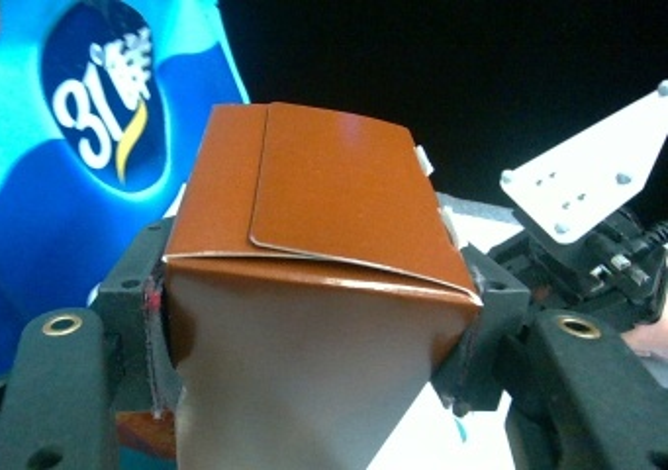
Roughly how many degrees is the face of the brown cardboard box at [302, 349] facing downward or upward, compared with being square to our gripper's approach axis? 18° downward
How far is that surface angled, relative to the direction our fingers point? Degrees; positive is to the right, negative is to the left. -3
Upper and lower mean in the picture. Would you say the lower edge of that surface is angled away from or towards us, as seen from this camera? away from us
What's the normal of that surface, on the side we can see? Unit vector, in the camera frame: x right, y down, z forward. [0.10, 0.58, -0.81]
